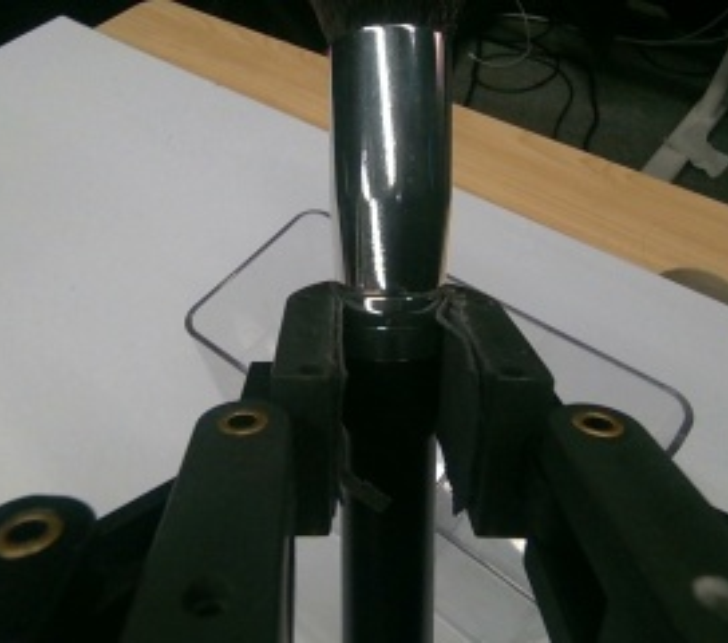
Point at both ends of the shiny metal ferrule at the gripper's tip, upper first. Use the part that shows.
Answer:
x=390, y=26 and x=392, y=312
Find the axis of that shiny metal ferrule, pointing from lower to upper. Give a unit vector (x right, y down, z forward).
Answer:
x=-0.01, y=-0.99, z=-0.17
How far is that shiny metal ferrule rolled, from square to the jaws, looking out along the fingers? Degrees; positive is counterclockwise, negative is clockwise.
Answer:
1
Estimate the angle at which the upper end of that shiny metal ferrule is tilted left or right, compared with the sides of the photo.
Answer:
0 deg.
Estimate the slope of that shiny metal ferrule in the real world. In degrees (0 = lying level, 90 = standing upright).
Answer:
46 deg.
